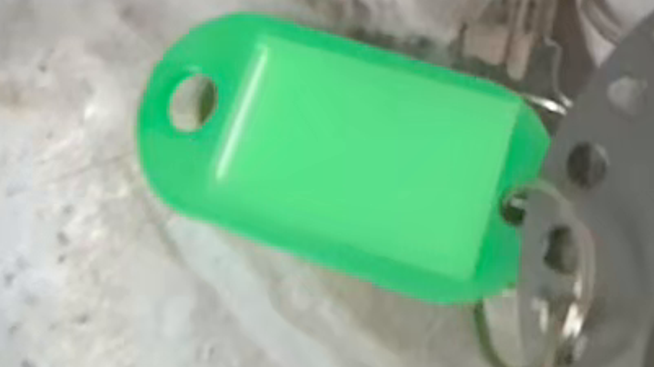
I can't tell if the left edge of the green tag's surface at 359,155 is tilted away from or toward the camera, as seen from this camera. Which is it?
Away
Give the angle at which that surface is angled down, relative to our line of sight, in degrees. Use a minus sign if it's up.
-3
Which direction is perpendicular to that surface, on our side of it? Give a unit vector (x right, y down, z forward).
[-0.27, -0.02, -0.96]
